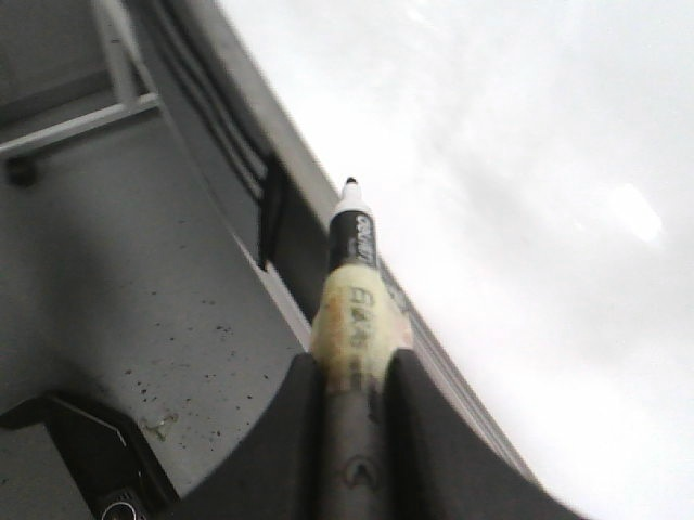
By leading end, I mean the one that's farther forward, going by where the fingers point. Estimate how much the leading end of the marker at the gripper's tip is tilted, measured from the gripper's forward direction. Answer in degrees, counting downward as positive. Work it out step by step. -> Ends: upper [354, 178]; lower [354, 519]
Axis, lower to upper (right, down, forward): [0.01, -0.56, 0.83]
Fingers: [-0.01, -0.37, 0.93]
Result: -12
